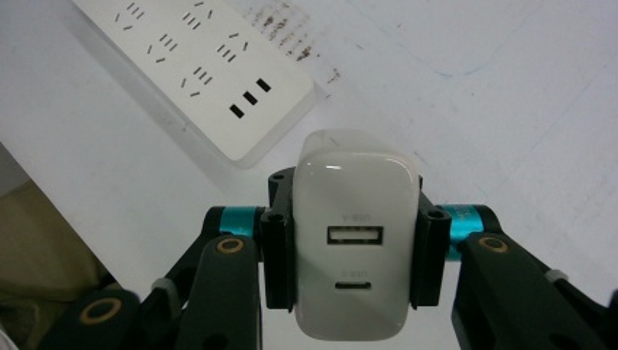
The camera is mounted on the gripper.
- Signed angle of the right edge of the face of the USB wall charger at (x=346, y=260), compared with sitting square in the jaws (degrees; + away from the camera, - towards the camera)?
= -1
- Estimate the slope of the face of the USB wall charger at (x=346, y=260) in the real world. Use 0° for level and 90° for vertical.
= 24 degrees.
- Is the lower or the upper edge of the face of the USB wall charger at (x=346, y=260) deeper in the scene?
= Lower.
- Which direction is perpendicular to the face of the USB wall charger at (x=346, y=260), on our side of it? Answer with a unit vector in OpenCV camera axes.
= x=-0.02, y=0.24, z=-0.97
